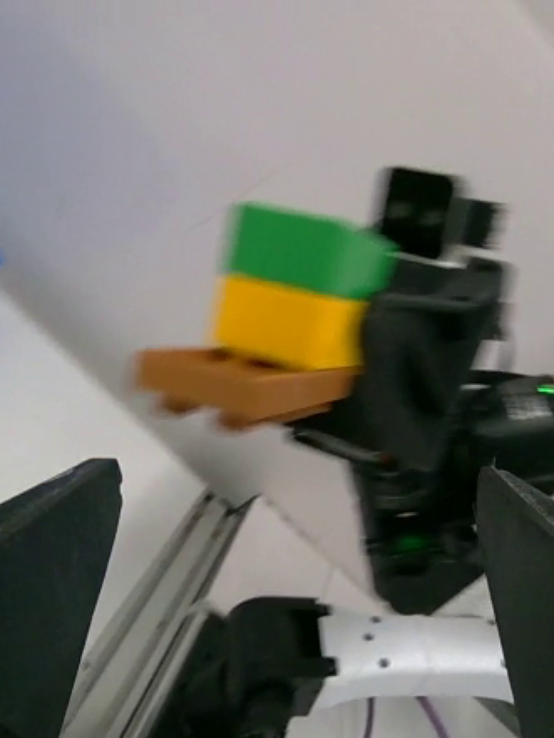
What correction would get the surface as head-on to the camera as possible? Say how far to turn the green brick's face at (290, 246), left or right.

turn it right by 22°

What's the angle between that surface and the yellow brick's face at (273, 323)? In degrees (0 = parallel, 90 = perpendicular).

1°

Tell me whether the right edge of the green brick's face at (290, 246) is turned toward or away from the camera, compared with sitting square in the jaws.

toward the camera

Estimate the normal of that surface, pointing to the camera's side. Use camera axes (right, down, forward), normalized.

x=-0.38, y=-0.02, z=-0.92

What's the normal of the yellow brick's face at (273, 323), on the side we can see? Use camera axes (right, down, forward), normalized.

x=-0.36, y=-0.01, z=-0.93

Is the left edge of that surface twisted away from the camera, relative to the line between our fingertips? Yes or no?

yes

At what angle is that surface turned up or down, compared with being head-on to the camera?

up by 4°

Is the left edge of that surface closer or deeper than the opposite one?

deeper

